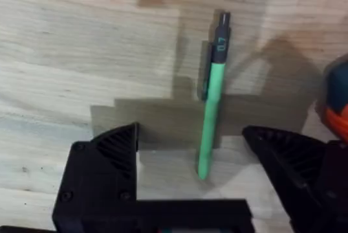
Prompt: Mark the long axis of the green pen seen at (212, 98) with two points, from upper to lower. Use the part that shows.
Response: (224, 11) and (201, 179)

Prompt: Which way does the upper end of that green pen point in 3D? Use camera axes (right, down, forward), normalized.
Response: x=0.05, y=-0.89, z=-0.44

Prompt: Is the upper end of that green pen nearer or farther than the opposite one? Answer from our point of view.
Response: Nearer.

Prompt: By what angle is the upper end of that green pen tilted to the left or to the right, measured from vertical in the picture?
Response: 8 degrees right.

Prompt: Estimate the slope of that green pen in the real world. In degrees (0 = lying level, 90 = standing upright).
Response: 2 degrees.

